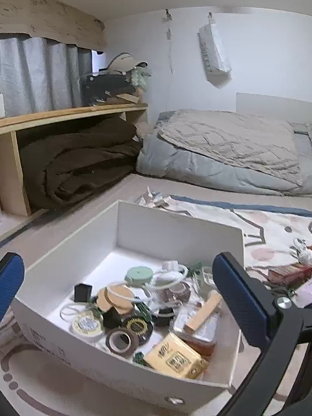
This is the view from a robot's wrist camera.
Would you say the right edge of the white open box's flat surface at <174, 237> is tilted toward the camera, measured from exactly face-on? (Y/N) Y
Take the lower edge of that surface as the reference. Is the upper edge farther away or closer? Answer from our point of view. Closer
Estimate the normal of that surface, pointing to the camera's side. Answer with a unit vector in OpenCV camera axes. (-0.32, 0.34, -0.88)
